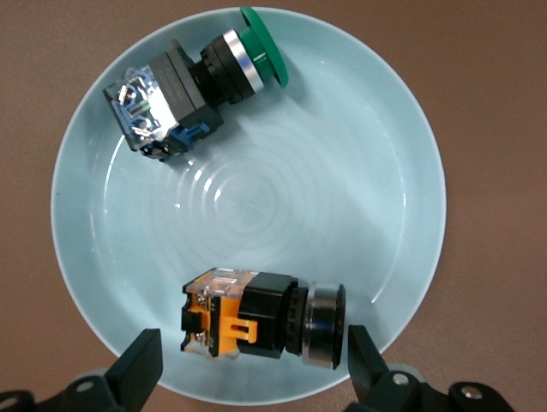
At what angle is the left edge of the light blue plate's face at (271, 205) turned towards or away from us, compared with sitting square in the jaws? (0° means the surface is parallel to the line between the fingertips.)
Away by 4 degrees

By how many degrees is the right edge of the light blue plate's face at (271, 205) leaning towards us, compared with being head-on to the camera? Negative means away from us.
5

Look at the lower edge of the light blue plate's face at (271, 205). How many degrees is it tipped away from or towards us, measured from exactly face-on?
Towards by 2 degrees

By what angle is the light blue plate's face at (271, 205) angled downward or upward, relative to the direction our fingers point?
Up by 6 degrees

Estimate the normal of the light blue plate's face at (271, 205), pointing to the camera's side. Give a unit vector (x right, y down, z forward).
x=-0.07, y=-0.03, z=-1.00

